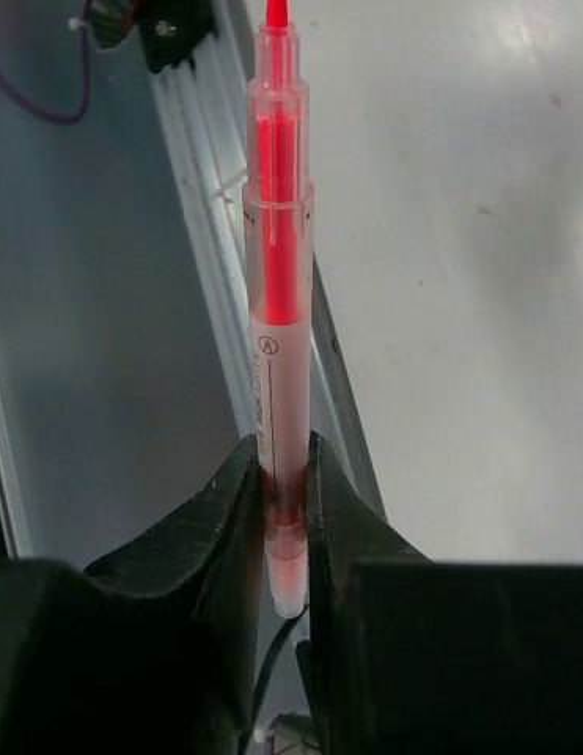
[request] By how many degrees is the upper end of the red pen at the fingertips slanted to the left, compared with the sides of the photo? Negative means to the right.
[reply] 1
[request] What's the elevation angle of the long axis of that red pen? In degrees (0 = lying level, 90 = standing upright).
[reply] 25°
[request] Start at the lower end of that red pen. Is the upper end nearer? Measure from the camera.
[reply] yes
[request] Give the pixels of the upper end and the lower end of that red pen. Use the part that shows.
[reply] <274, 0> and <289, 615>
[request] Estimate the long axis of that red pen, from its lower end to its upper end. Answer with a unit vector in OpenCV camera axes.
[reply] [-0.01, -0.74, -0.68]
